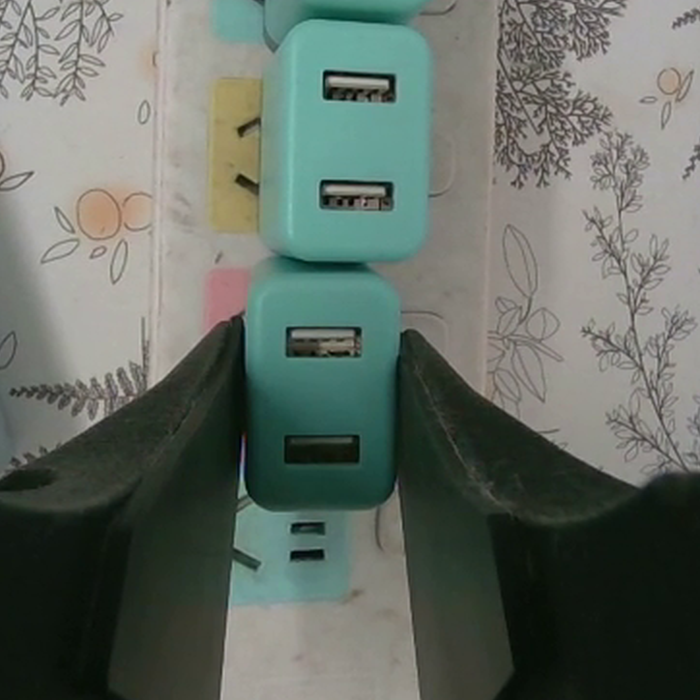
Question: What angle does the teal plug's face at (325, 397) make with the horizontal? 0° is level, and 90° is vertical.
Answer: 2°

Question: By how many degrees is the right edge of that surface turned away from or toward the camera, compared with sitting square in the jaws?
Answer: 7° away from the camera

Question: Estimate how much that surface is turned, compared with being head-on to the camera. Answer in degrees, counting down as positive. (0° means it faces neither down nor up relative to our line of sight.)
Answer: 12

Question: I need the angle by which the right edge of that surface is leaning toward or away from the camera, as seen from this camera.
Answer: 7° away from the camera

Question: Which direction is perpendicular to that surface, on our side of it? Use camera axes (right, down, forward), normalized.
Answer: [0.15, 0.14, -0.98]

